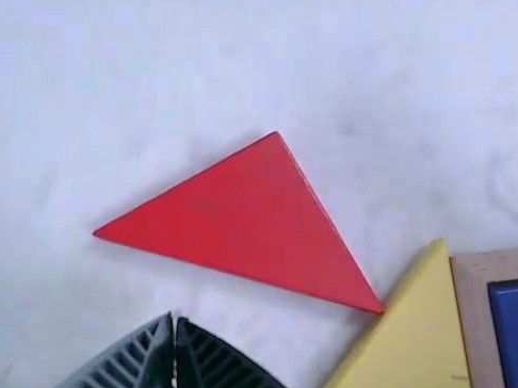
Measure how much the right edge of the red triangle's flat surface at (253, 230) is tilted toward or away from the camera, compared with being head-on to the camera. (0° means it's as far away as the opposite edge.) Away from the camera by 7°.
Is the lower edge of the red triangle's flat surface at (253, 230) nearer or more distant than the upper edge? Nearer.
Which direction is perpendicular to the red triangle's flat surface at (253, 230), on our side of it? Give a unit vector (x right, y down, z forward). x=0.13, y=-0.22, z=-0.97
